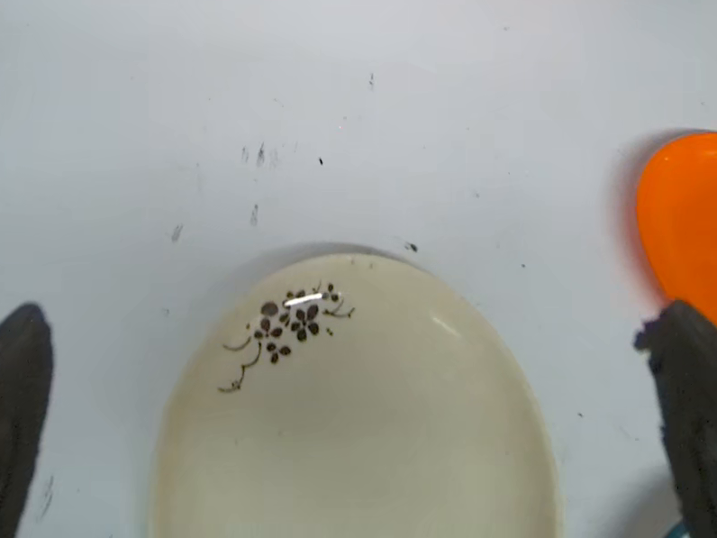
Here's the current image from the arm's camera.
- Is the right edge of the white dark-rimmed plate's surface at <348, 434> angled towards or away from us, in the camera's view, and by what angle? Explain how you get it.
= Normal (right, down, forward): x=0.11, y=-0.45, z=-0.88
Result: 6° away
